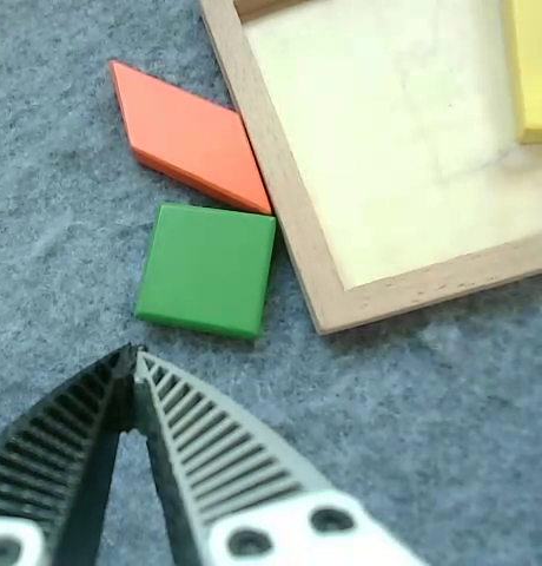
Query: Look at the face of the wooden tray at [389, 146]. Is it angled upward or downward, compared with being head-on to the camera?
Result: upward
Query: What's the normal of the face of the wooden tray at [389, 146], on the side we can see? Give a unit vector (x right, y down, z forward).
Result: [0.02, -0.27, -0.96]
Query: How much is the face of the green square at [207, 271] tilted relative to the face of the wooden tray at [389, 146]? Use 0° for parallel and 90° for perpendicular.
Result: 1°
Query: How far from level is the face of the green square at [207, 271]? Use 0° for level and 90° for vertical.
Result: 1°
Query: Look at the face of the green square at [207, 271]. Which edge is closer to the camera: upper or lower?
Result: the lower edge
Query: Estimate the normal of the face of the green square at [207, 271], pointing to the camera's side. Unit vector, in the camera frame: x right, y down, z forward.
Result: [0.04, -0.27, -0.96]
